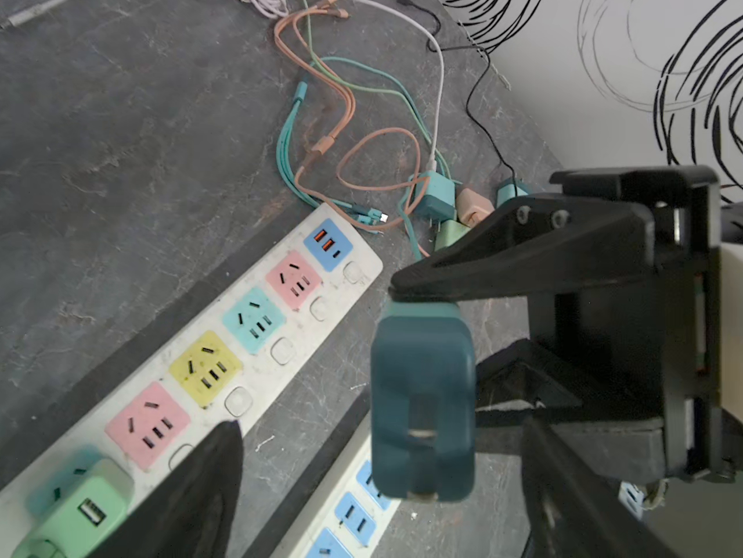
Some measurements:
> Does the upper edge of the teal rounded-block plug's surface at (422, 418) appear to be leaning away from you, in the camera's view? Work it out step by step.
Normal (right, down, forward): (-0.11, 0.16, -0.98)
Result: no
